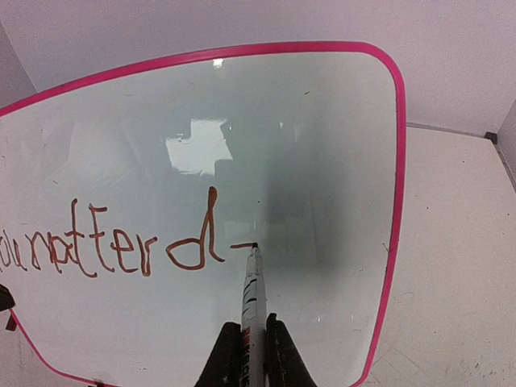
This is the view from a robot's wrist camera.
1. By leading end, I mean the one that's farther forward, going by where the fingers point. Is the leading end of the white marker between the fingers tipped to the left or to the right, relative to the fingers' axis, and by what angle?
1 degree right
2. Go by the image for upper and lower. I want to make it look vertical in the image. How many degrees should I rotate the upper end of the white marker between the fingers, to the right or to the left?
turn it 1 degree left
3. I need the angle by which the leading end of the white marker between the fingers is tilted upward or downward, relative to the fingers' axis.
18 degrees down
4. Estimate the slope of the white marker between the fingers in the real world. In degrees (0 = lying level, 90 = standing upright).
44 degrees
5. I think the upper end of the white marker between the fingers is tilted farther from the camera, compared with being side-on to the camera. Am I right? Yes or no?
yes
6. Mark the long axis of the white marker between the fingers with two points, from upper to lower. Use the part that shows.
(x=254, y=243) and (x=252, y=386)
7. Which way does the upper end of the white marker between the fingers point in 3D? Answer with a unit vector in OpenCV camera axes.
[-0.01, -0.14, 0.99]
